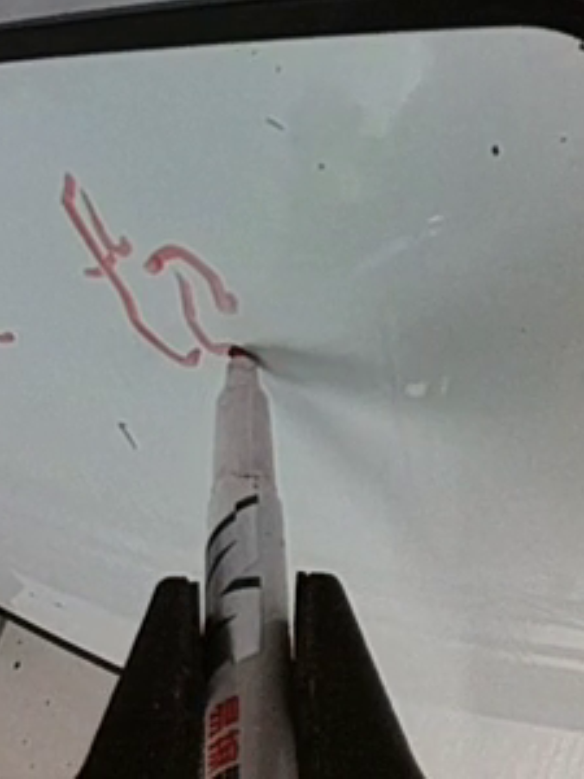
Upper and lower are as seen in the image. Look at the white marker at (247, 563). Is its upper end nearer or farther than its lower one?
Farther
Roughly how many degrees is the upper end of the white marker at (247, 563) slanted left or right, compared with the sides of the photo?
0°
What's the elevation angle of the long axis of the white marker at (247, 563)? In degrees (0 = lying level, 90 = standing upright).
35°
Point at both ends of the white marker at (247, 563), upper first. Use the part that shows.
(247, 349) and (248, 778)
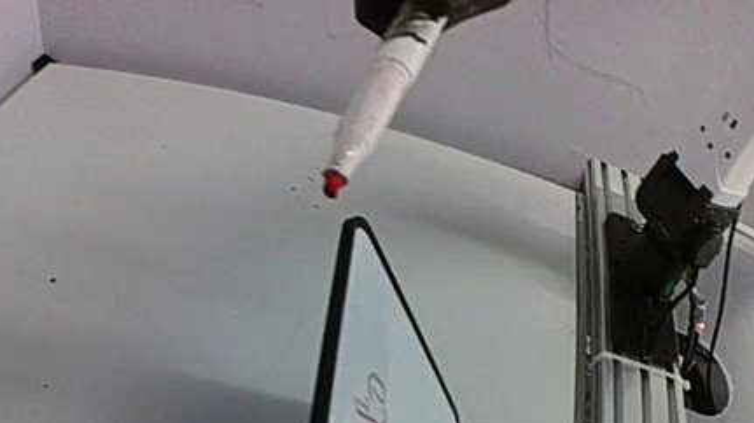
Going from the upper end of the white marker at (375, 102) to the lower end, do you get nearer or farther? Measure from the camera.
Nearer
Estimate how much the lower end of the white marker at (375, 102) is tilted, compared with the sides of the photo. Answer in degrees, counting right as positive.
-27
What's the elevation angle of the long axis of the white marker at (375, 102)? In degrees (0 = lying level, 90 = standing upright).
19°
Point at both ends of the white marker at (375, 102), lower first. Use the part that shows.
(328, 197) and (425, 8)
